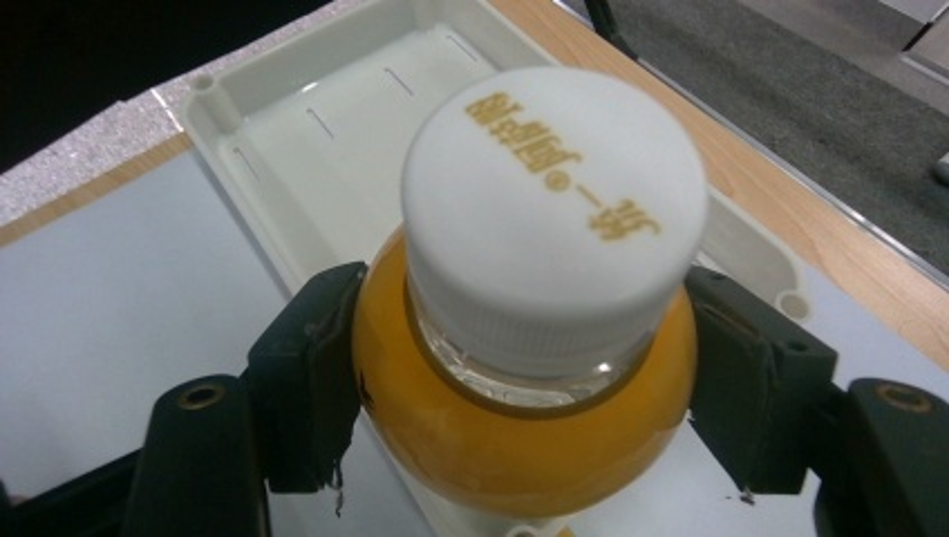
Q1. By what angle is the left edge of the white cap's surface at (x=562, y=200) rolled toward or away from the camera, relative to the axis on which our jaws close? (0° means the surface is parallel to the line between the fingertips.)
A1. away by 2°

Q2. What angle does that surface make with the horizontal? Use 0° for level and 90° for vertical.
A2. 1°

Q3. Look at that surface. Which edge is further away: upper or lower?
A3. upper

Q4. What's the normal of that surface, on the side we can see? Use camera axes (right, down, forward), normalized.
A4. (-0.03, -0.44, -0.90)

